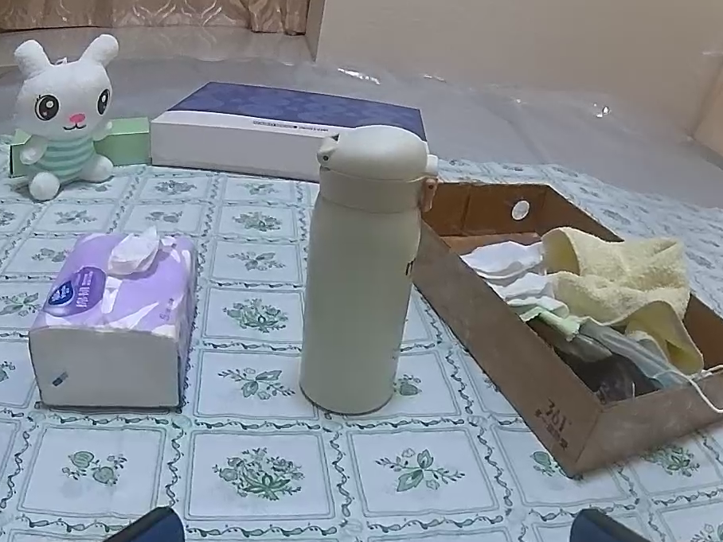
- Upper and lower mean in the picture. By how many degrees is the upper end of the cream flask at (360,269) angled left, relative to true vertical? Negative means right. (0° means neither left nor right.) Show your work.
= Ends: upper (379,124); lower (342,415)
Axis, lower to upper (right, down, forward): [0.11, -0.90, -0.42]
Up: [0.15, -0.86, -0.49]
Result: 2
